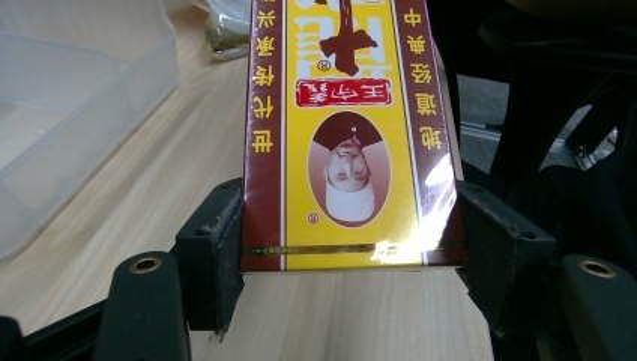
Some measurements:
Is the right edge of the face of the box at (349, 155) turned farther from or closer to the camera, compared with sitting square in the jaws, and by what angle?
Farther by 1 degree
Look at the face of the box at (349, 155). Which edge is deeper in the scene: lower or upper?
Upper
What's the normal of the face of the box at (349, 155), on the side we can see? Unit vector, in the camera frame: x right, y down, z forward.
(0.01, -0.30, -0.95)
